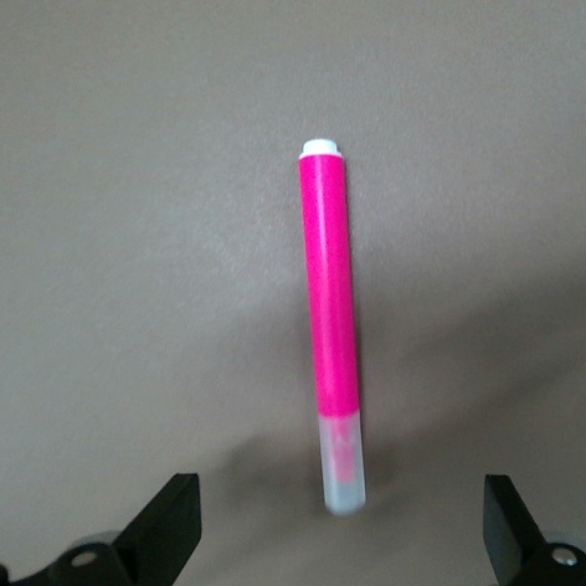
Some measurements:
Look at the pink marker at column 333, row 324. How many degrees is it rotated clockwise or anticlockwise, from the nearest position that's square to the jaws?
anticlockwise by 2 degrees

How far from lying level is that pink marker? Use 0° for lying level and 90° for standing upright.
1 degree

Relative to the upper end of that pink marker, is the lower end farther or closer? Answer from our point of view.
farther

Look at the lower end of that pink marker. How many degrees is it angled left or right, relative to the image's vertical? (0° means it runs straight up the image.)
right by 4 degrees

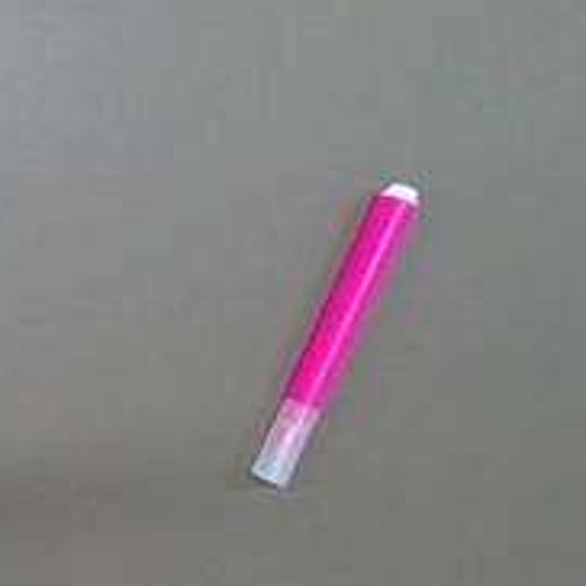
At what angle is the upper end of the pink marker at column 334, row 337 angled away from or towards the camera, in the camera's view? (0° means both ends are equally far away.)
away by 1 degree

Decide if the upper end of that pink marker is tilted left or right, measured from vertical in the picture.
right

